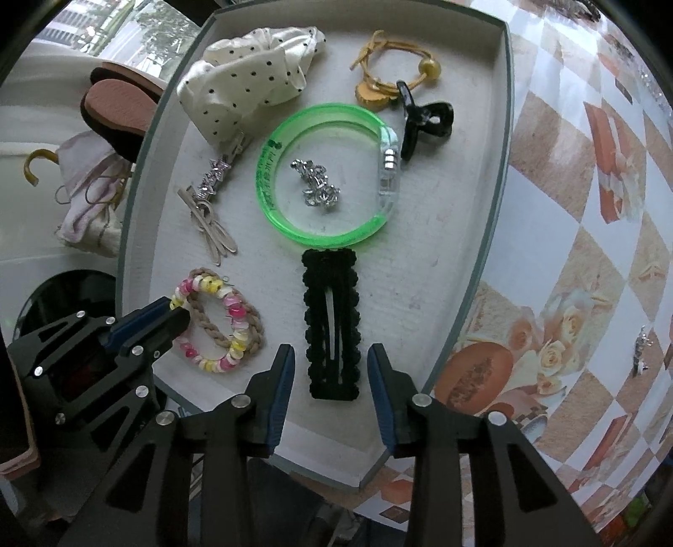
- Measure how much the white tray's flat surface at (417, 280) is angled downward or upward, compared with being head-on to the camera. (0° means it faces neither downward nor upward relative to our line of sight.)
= Down by 6°.
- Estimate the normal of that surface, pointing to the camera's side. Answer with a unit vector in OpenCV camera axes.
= (-0.23, 0.08, -0.97)
